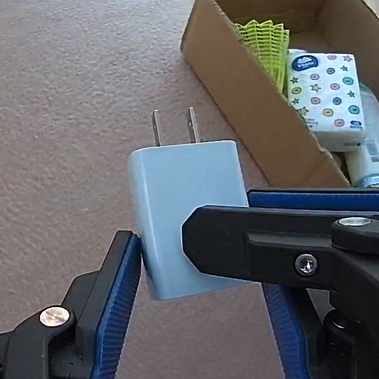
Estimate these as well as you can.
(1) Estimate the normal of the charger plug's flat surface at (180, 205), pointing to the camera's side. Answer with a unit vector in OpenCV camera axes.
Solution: x=0.15, y=-0.18, z=-0.97
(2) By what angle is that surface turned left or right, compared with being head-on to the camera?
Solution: Right by 7 degrees.
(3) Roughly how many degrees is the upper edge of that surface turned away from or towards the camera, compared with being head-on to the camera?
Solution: Away by 8 degrees.
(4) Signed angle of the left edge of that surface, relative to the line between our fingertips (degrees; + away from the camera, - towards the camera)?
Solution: -9
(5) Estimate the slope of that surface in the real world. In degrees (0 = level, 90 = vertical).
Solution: 19 degrees.
